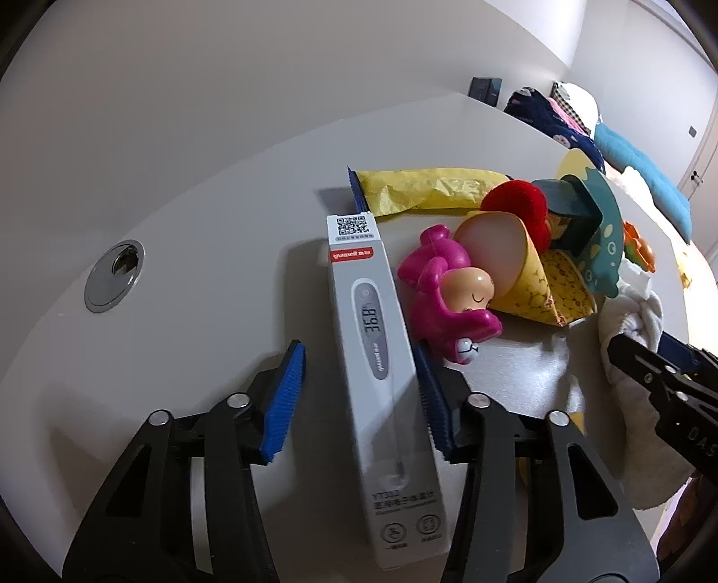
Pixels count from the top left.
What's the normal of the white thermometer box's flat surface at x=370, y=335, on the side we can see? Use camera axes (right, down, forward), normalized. (-0.04, -0.54, -0.84)
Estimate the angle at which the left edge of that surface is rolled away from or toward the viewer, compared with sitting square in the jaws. 3° away.
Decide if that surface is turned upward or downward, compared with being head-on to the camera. Up.
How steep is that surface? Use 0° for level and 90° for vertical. 6°.
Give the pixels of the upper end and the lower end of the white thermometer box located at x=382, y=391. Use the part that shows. x=349, y=211 and x=413, y=565
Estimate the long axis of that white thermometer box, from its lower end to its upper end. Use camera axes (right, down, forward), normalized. (-0.14, -0.82, 0.56)
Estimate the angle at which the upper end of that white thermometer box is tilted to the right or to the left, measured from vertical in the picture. 10° left.
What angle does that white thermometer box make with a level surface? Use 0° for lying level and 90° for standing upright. 2°.
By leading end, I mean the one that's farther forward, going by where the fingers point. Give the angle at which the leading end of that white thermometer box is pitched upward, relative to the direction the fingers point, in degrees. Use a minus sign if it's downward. 39
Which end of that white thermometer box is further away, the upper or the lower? Upper.
